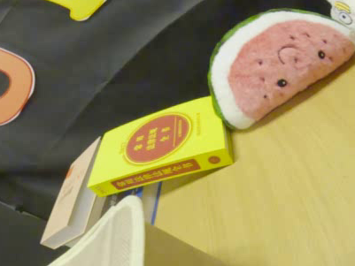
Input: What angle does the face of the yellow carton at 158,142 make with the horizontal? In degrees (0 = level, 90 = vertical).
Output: 21 deg.
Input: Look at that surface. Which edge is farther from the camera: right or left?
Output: Left.
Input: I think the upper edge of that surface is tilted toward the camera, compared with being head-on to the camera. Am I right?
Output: No.
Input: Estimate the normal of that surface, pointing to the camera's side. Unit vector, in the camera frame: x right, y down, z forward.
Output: (-0.46, -0.65, -0.61)
